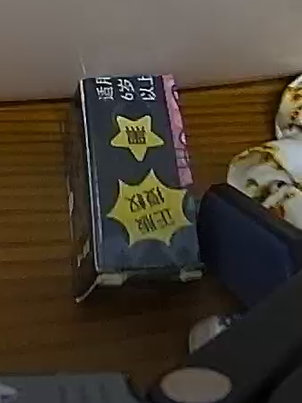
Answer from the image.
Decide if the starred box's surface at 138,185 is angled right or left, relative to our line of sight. right
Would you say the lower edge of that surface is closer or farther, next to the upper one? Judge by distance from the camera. closer
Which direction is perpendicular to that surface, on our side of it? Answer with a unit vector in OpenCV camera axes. (0.22, -0.41, -0.88)
